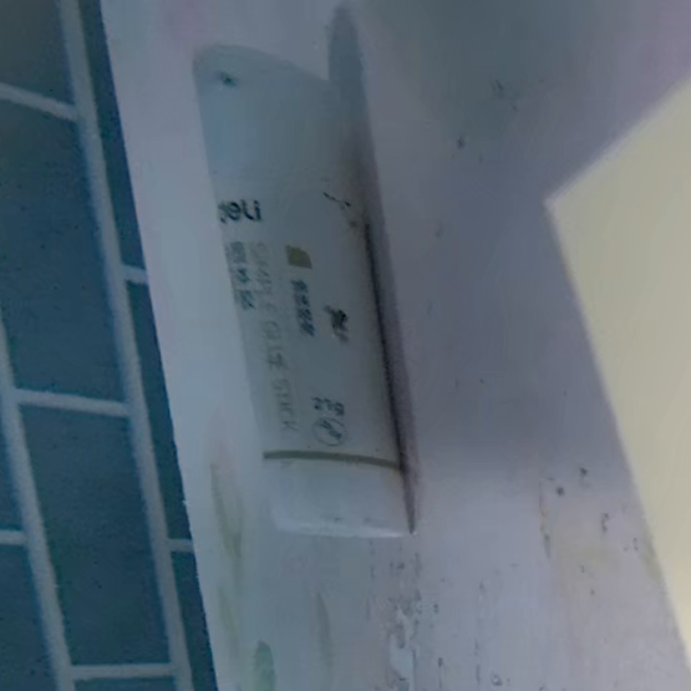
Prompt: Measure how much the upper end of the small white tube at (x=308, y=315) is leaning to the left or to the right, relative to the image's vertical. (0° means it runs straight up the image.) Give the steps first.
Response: Ends: upper (x=263, y=53); lower (x=344, y=536)
Result: left by 10°

